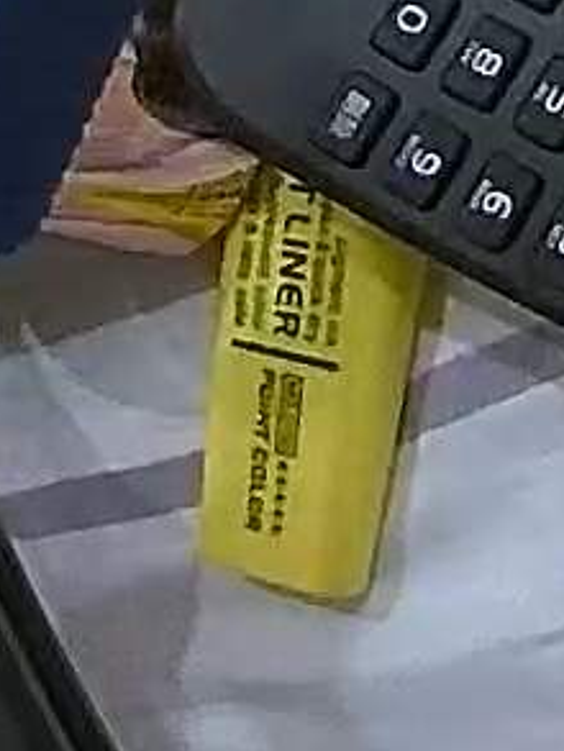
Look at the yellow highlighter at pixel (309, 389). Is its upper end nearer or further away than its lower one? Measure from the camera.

Nearer.

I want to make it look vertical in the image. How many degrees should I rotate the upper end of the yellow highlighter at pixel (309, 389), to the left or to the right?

Turn it to the left by 6°.

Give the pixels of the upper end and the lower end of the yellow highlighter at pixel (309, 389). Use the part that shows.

(333, 180) and (290, 595)

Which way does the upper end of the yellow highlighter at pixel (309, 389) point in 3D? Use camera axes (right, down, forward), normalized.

[0.13, -0.98, -0.16]

